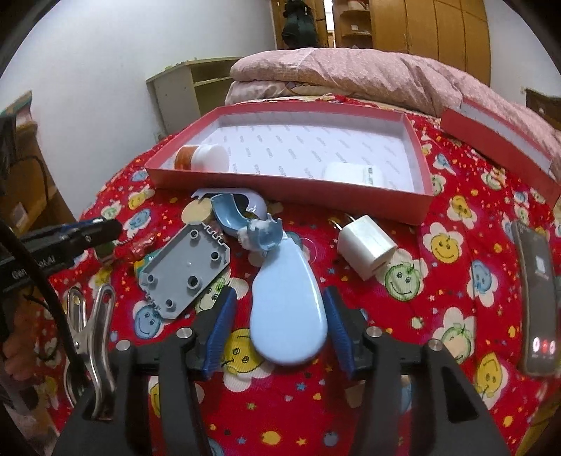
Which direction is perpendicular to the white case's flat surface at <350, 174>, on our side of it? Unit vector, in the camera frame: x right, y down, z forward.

(-0.20, -0.64, -0.74)

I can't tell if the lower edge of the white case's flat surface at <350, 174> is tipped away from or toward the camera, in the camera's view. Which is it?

Toward the camera.

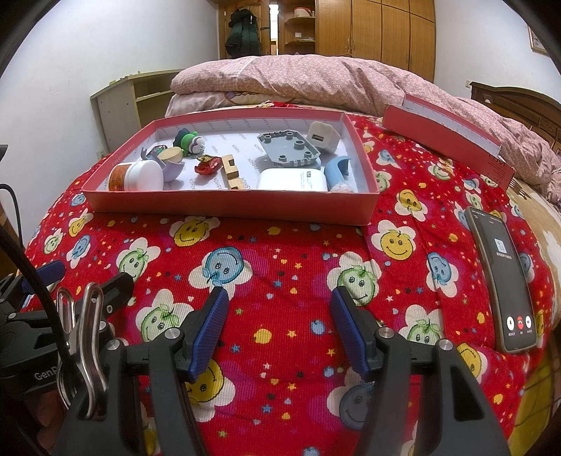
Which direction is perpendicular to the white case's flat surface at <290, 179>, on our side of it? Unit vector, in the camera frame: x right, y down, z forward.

(-0.09, -0.66, -0.75)

